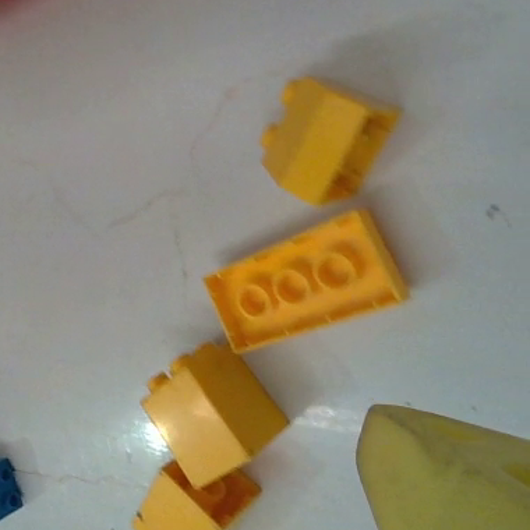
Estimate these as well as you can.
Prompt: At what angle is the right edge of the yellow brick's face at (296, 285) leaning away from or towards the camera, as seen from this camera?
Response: 25 degrees towards the camera

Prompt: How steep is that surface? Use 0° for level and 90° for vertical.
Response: 1 degree

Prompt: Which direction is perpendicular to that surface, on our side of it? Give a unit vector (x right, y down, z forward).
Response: (-0.45, 0.18, -0.87)

